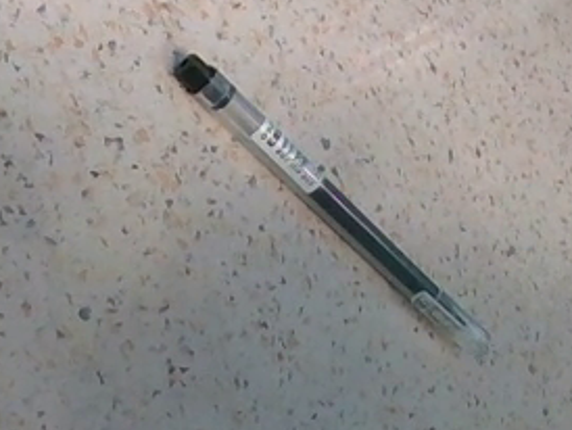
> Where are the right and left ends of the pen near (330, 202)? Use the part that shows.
(484, 354) and (180, 56)
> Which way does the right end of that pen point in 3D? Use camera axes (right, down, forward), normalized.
x=0.61, y=0.58, z=0.53
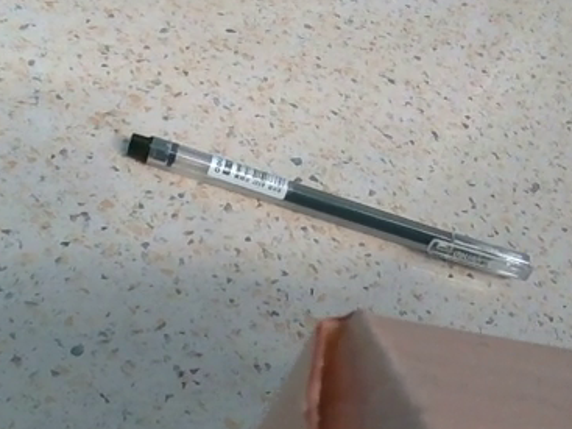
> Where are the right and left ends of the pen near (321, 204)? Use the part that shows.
(529, 274) and (129, 141)
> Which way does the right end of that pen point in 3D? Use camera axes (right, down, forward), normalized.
x=0.92, y=0.31, z=0.24
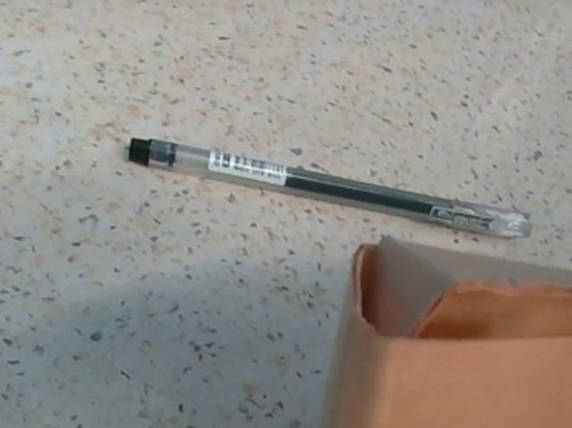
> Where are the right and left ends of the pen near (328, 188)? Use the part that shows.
(531, 231) and (128, 146)
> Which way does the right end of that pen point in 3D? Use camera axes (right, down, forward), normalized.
x=0.97, y=0.19, z=0.14
